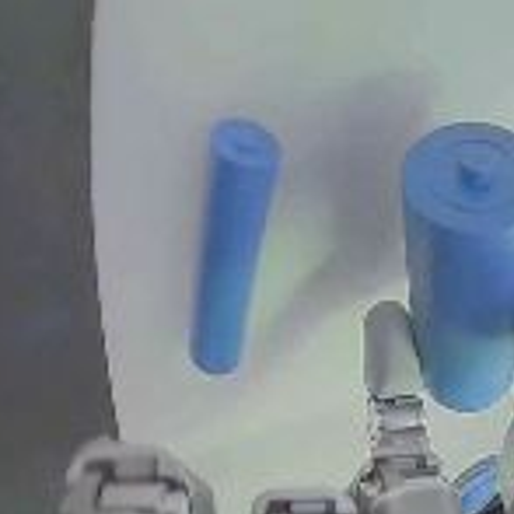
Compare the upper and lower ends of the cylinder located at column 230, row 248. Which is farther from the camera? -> the lower end
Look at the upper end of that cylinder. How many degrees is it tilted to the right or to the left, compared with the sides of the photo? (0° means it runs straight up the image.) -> to the right by 9 degrees
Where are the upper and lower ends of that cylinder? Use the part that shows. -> column 254, row 123 and column 214, row 373
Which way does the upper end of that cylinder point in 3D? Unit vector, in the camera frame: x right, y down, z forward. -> [0.18, -0.78, -0.60]
